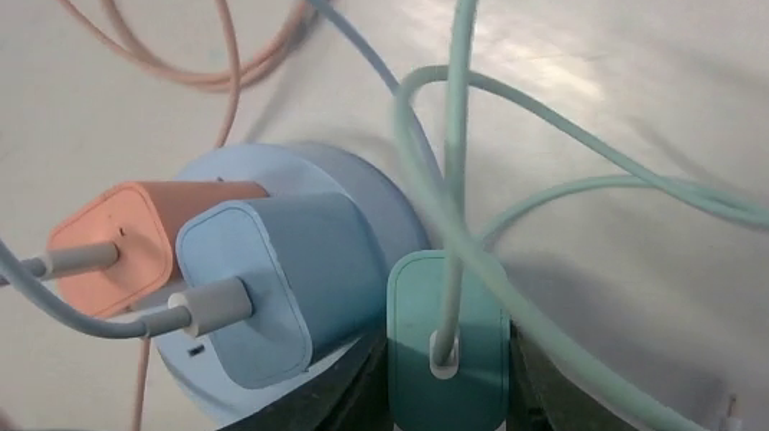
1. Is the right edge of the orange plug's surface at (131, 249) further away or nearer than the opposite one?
Nearer.
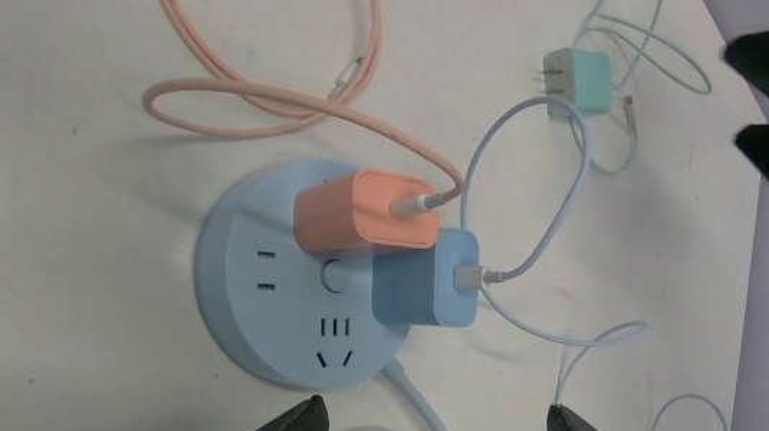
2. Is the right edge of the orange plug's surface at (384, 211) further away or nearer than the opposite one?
Further away.
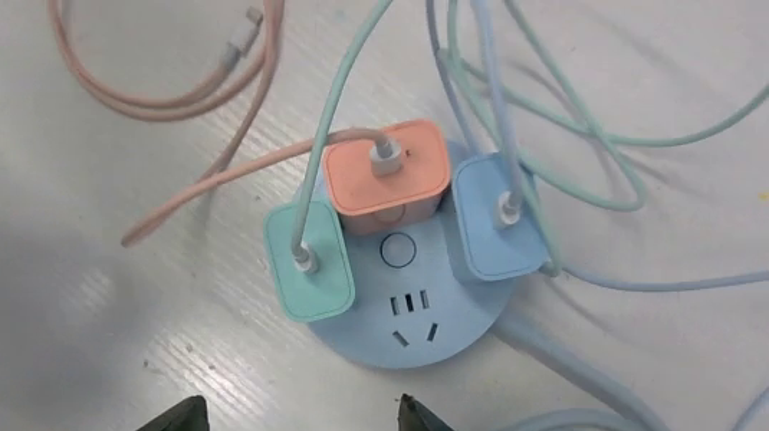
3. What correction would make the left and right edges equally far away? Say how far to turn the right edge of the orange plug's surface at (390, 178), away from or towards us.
0 deg.
